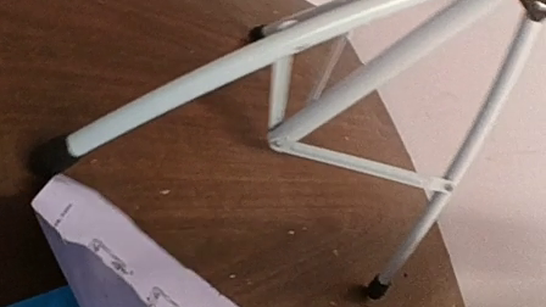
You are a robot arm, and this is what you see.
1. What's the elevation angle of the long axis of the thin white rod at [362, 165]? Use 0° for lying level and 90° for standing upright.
42 deg
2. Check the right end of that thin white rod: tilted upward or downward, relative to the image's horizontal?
Downward
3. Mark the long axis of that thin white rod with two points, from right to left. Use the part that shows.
[449, 189] and [274, 143]
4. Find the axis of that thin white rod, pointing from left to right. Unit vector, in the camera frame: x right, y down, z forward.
(0.96, 0.22, -0.16)
